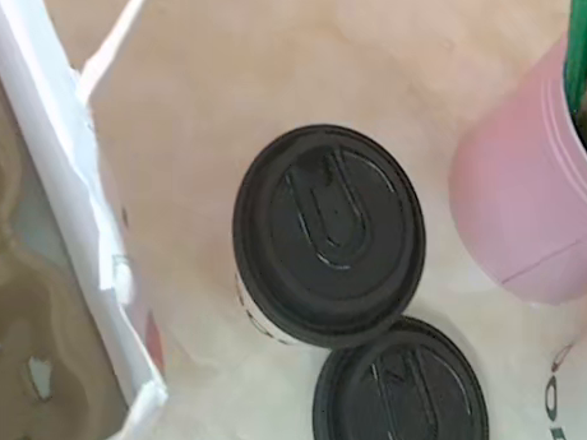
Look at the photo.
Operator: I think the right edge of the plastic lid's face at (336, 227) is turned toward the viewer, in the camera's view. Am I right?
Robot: No
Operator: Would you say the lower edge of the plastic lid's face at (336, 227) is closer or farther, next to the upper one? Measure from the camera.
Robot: Closer
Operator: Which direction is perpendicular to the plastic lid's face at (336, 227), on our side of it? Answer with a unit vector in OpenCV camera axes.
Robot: [0.19, -0.19, -0.96]
